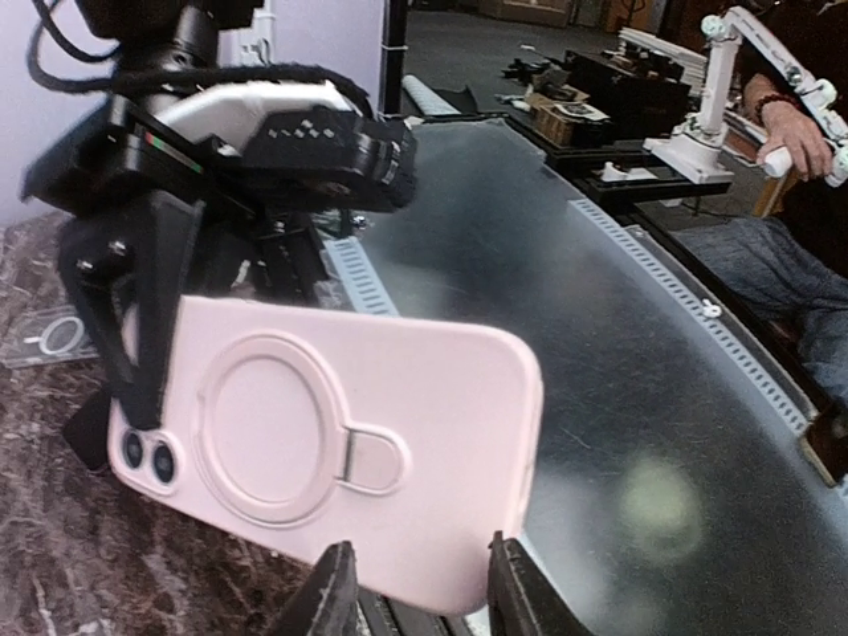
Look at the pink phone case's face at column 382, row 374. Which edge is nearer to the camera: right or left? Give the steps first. Normal (right, down, forward): (-0.36, -0.14, -0.92)
Result: right
